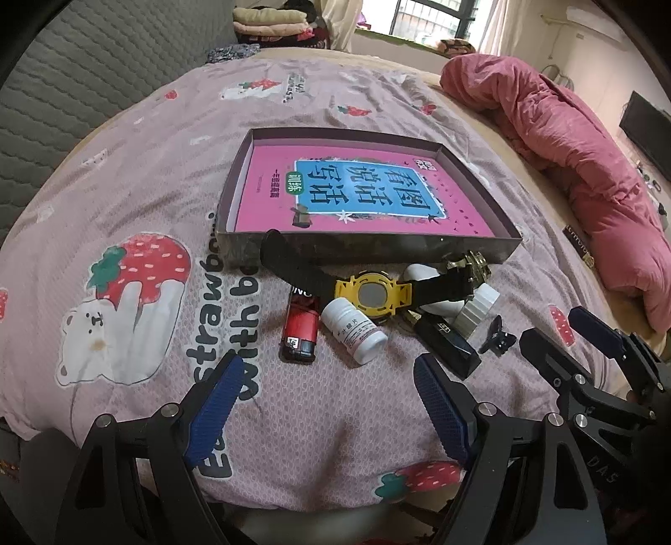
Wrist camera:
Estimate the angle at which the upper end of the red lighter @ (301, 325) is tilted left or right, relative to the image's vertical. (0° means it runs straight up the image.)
5 degrees right
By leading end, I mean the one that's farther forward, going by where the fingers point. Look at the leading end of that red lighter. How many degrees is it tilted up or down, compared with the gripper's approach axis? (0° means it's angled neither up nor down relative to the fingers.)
40 degrees up
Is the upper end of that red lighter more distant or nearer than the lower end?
More distant
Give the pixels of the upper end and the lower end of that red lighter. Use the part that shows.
(304, 287) and (298, 363)
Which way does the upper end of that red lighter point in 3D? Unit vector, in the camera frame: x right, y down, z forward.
x=0.01, y=-0.79, z=0.62
